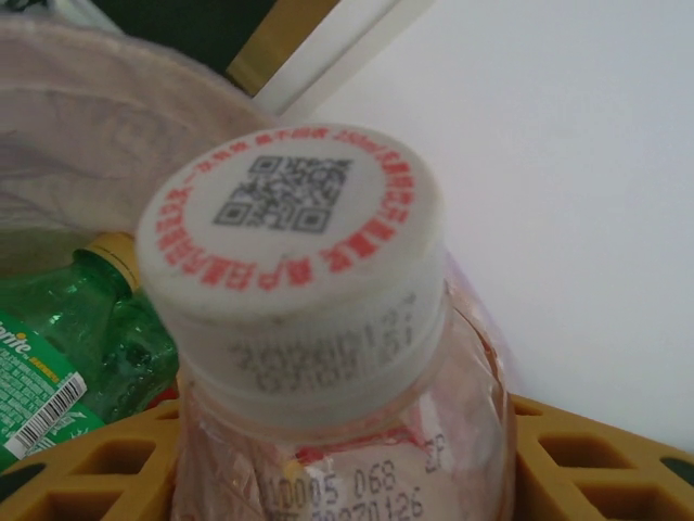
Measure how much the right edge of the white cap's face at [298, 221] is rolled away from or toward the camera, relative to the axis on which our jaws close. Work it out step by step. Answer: Normal (right, down, forward): [-0.06, -0.72, -0.69]
Line between the fingertips: [1.00, 0.01, 0.00]
Result: toward by 4°
